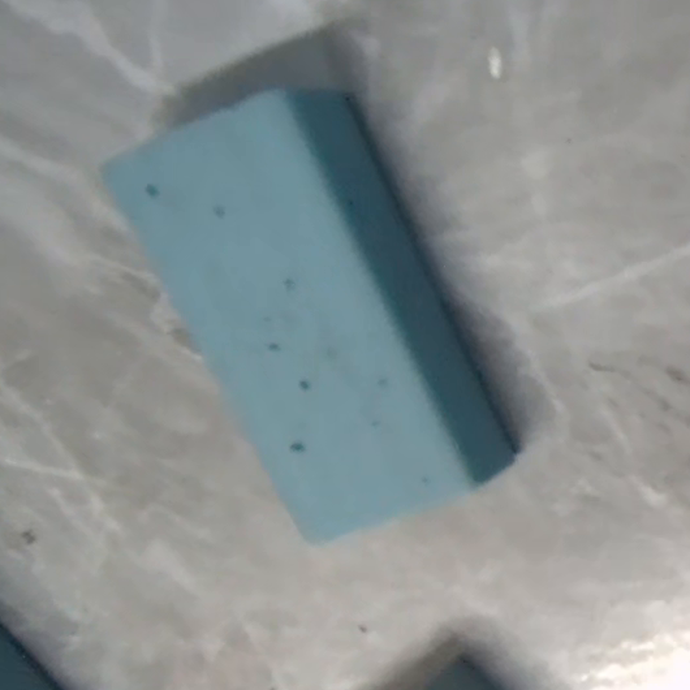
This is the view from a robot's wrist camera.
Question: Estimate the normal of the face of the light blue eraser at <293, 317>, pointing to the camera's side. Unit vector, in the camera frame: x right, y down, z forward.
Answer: (-0.60, 0.25, -0.76)

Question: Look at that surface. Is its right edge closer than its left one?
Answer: yep

